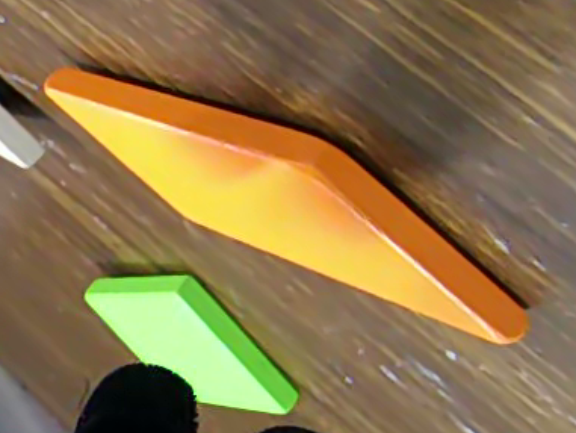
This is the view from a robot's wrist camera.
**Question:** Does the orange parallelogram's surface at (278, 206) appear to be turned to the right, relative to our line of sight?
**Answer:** no

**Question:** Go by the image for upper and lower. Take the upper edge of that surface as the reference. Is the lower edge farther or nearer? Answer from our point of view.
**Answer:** farther

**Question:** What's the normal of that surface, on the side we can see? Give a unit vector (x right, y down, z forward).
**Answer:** [-0.48, 0.71, -0.51]

